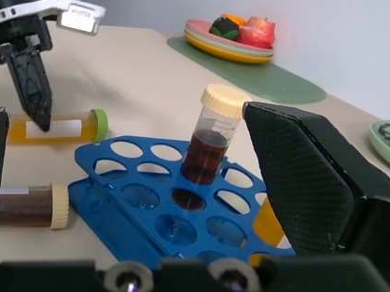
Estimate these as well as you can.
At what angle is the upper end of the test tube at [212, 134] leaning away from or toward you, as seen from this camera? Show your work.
Ends: upper [229, 86]; lower [194, 182]
Axis, lower to upper (right, down, forward): (0.28, -0.81, -0.51)
Result: Toward me by 29°.
